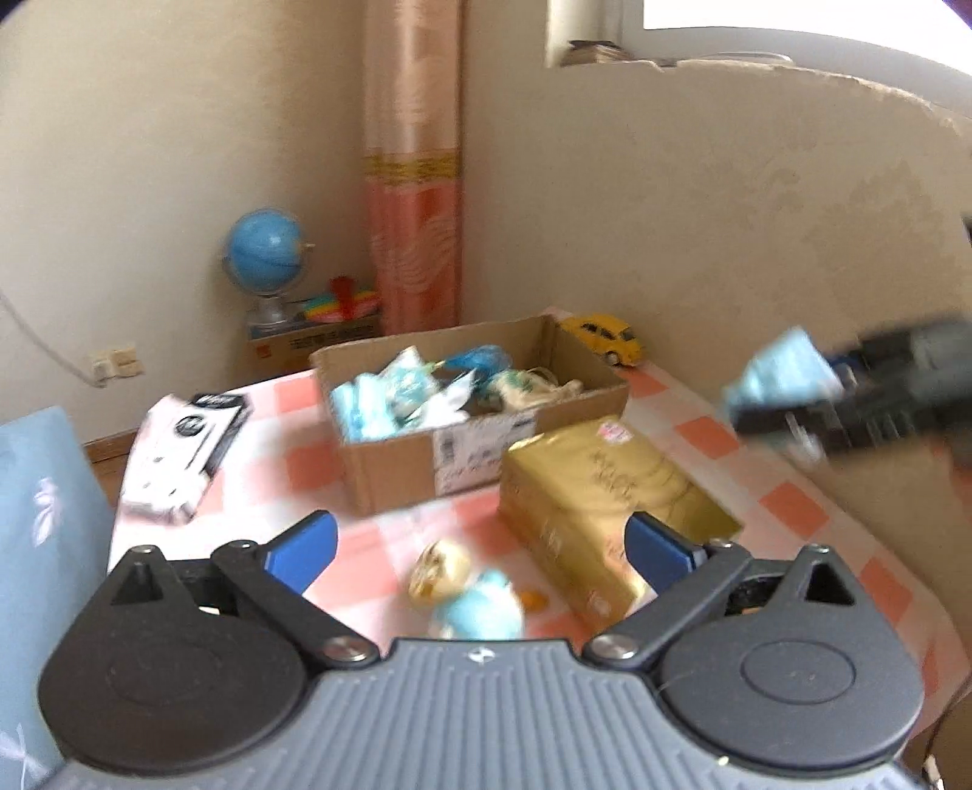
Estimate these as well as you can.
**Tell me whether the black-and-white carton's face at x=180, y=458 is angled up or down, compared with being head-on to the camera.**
up

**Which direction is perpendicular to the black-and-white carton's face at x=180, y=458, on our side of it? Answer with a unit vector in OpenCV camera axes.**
[0.08, -0.83, -0.55]

